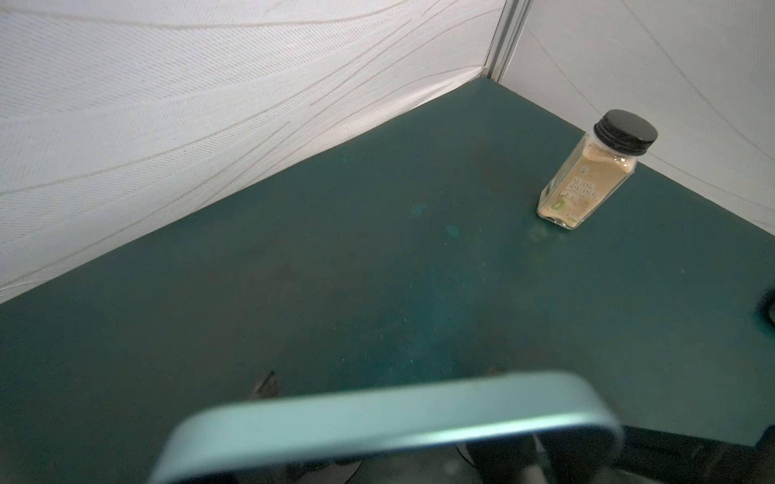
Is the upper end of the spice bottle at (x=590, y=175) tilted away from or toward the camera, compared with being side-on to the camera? Toward the camera.
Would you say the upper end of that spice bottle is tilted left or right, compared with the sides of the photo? Right.
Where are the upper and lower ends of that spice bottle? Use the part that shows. (x=637, y=115) and (x=551, y=223)
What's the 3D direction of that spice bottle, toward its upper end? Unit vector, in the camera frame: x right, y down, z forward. [0.10, -0.61, -0.78]
